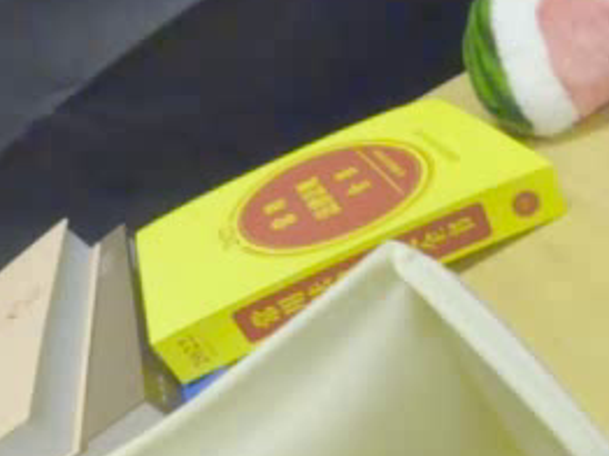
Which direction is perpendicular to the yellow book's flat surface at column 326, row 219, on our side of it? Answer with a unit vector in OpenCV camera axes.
x=-0.39, y=-0.77, z=-0.50

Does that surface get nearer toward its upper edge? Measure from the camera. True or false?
false

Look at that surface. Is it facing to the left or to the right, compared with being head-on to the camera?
left

